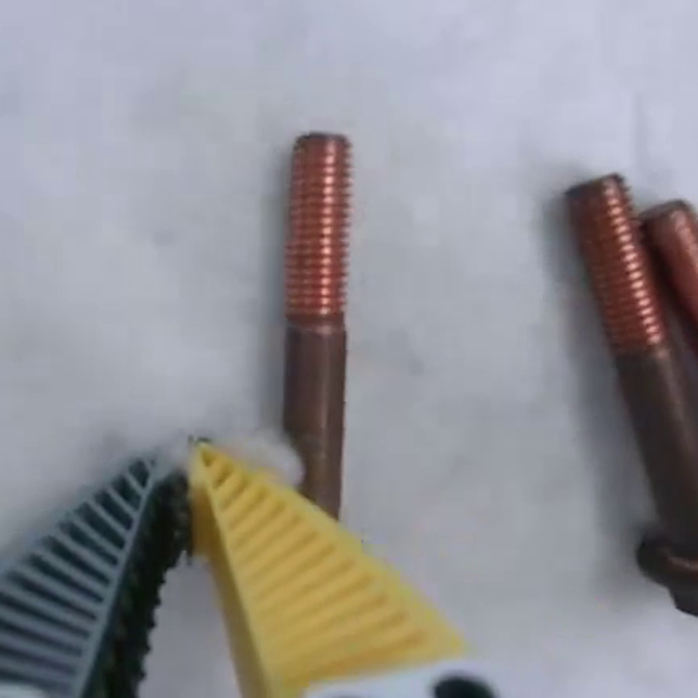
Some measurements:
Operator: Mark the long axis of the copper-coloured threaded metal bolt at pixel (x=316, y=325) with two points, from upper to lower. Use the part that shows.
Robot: (x=317, y=134) and (x=316, y=514)
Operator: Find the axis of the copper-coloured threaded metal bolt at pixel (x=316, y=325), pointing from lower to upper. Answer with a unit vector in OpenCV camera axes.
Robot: (0.01, -0.98, -0.18)
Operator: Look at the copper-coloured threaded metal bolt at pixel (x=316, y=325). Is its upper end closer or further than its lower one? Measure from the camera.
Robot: closer
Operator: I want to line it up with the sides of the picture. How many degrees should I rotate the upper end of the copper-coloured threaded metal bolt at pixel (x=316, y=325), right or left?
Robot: 0°
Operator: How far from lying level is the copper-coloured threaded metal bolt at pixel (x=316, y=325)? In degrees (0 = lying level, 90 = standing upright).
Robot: 0°
